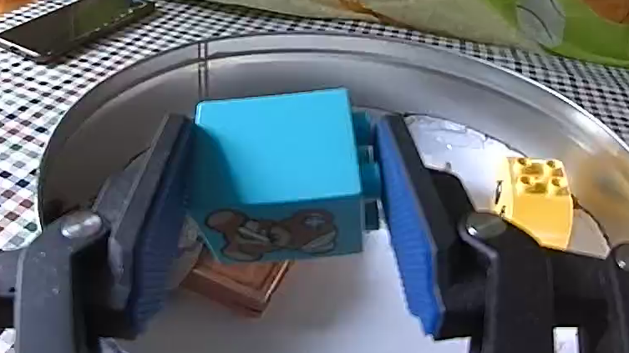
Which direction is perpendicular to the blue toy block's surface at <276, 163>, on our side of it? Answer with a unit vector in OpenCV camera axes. x=-0.07, y=-0.46, z=-0.89
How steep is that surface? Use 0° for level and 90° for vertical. 27°
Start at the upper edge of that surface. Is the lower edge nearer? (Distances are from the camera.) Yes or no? yes
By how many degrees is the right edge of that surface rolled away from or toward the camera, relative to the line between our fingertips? 8° toward
